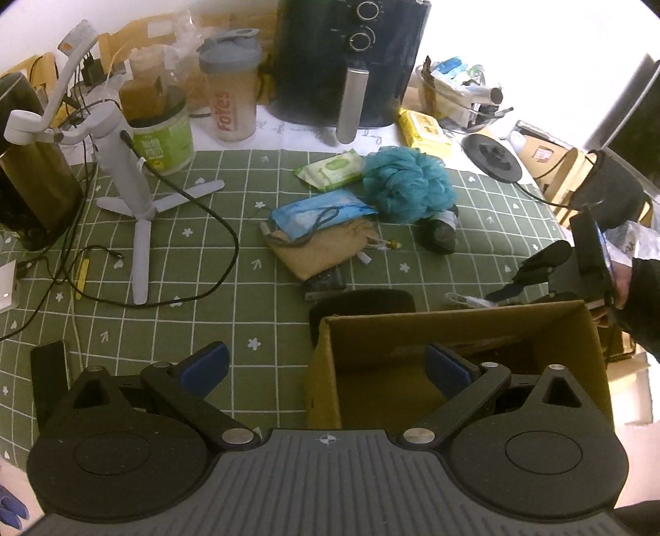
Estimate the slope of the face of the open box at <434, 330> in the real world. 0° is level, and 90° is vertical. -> 85 degrees
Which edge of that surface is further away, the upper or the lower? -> lower
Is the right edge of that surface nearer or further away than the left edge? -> further away
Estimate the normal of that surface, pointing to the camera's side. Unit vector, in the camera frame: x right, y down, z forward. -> x=0.07, y=0.84, z=-0.54
